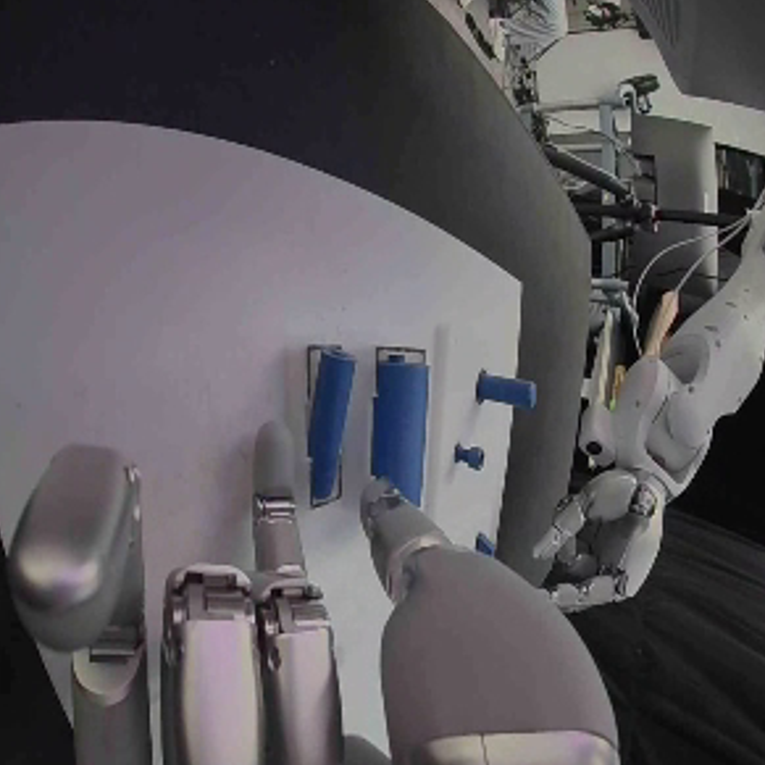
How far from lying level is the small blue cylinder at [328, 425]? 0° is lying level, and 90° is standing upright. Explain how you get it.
Ends: upper [338, 349]; lower [318, 501]
Axis, lower to upper (right, down, forward): x=0.21, y=-0.95, z=-0.22
Up: x=0.77, y=0.05, z=-0.64
Result: 15°.

